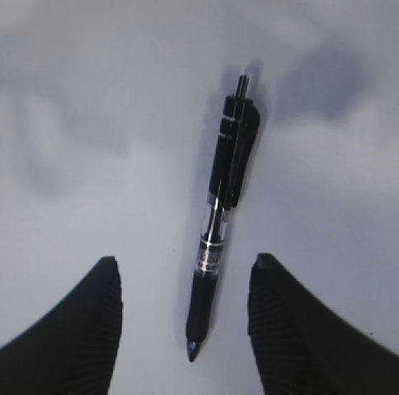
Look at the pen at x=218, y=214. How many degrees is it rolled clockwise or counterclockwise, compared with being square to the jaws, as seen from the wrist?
9 degrees clockwise
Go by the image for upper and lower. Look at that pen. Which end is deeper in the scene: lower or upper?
the lower end
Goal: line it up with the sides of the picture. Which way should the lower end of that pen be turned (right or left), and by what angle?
turn it 12 degrees right
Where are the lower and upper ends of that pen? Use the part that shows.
x=188, y=361 and x=247, y=75
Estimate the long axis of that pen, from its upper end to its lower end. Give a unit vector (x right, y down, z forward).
(-0.17, 0.91, 0.39)
